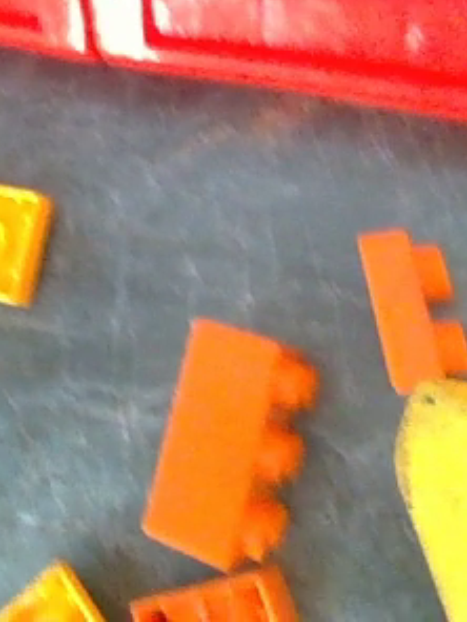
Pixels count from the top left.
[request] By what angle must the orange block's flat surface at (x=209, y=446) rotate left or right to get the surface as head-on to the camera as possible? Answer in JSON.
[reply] {"turn": "right", "degrees": 16}
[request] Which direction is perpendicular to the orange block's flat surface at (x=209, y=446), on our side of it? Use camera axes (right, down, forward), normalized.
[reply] x=-0.24, y=-0.09, z=-0.97
